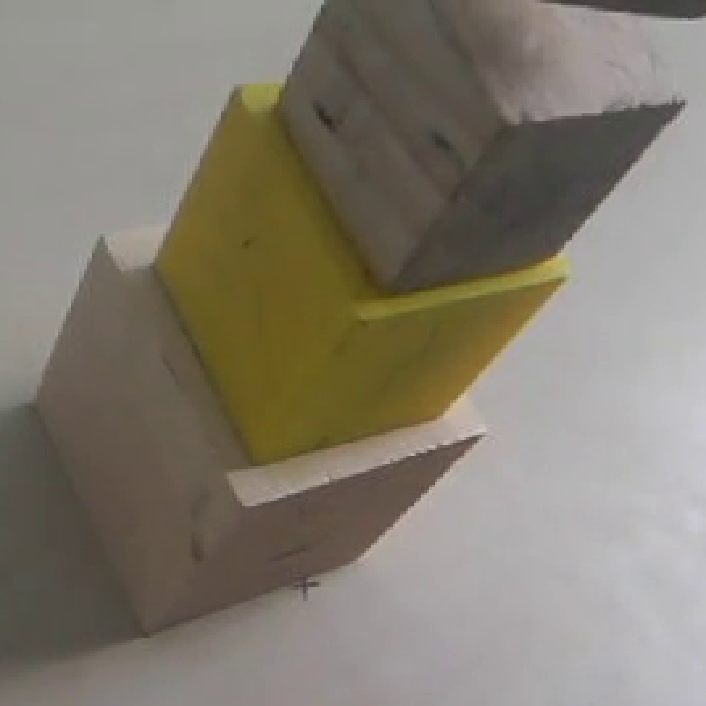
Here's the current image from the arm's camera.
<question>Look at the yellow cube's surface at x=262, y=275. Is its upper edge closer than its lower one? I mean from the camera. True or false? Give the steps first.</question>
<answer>Normal (right, down, forward): [-0.77, 0.17, -0.62]
Result: True</answer>
